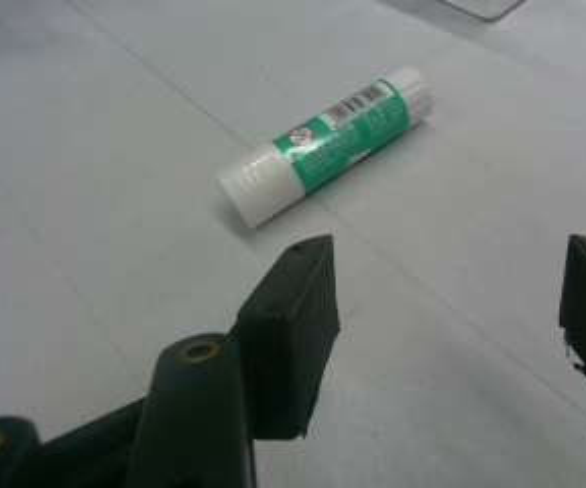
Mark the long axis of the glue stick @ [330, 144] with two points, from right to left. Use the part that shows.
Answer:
[427, 85] and [231, 205]
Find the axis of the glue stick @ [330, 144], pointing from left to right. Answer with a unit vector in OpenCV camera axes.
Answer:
(0.82, -0.57, 0.08)
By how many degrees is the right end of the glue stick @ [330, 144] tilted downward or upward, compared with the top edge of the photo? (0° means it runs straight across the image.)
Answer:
31 degrees upward
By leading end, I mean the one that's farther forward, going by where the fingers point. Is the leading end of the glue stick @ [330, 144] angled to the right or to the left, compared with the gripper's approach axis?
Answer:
to the right
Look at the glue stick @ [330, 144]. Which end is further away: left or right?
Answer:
the right end
